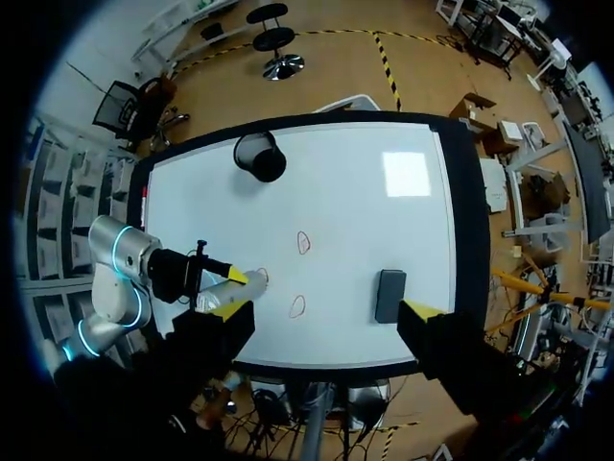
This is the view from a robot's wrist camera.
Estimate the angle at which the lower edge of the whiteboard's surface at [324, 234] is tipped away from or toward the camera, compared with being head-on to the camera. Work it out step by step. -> Normal (right, down, forward): [-0.16, -0.06, -0.99]
Result: 2 degrees toward
